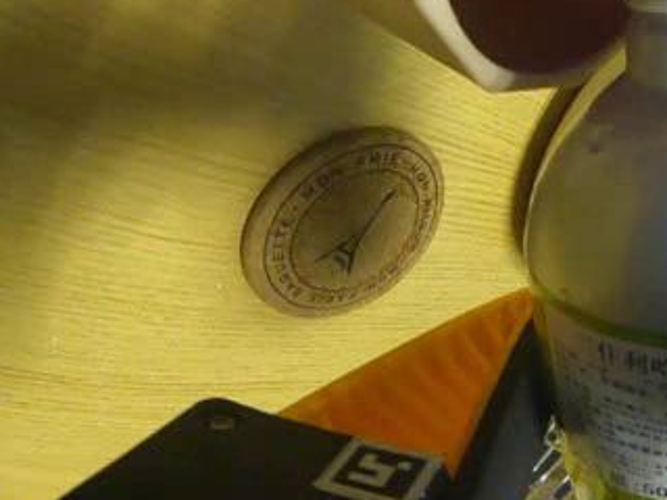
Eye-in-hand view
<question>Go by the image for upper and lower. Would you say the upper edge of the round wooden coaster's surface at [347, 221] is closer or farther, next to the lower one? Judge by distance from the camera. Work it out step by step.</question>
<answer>Normal (right, down, forward): x=0.55, y=0.51, z=-0.66
Result: closer</answer>
